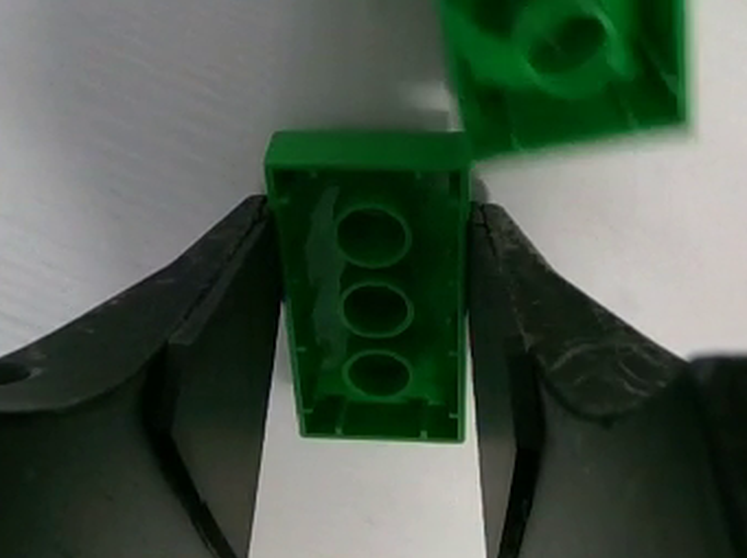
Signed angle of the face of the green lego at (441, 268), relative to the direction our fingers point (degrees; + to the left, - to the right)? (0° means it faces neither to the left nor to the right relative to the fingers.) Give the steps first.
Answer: Normal (right, down, forward): (-0.11, 0.66, -0.74)
Fingers: (0.03, -0.87, 0.49)
Result: 5
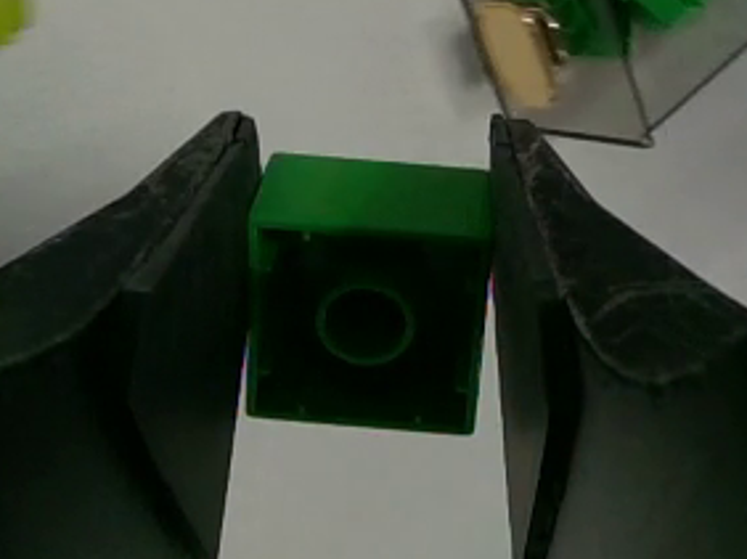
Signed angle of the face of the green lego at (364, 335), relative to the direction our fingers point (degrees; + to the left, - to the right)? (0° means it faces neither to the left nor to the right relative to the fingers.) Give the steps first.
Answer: Normal (right, down, forward): (-0.05, 0.55, -0.83)
Fingers: (0.03, -0.90, 0.43)
Result: 1
